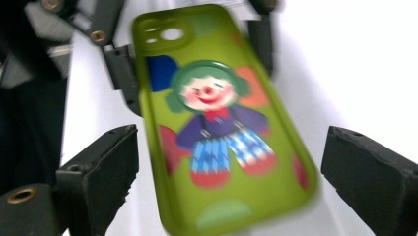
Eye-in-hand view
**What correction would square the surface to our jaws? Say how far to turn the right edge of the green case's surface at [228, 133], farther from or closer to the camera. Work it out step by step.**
Normal (right, down, forward): [0.04, -0.48, -0.88]
Line between the fingertips: [1.00, 0.01, 0.01]
Result: Turn it 2 degrees closer to the camera

